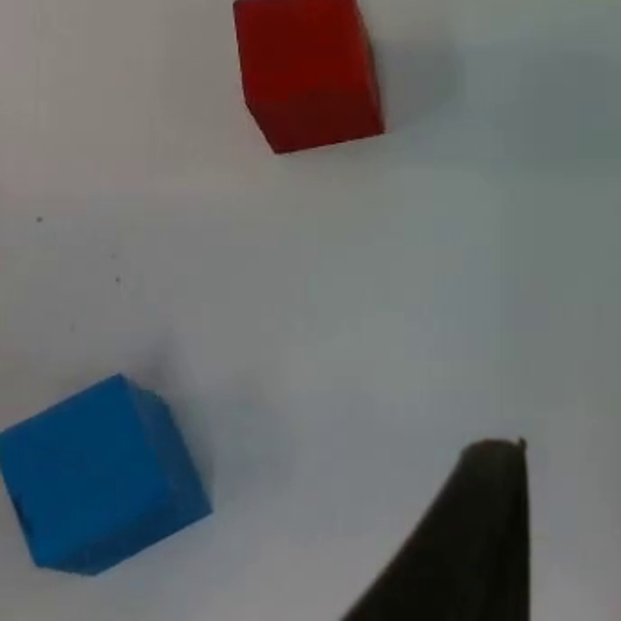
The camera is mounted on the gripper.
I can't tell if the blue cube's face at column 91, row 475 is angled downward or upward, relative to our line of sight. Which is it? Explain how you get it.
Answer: Normal (right, down, forward): (-0.21, -0.31, -0.93)
Result: up
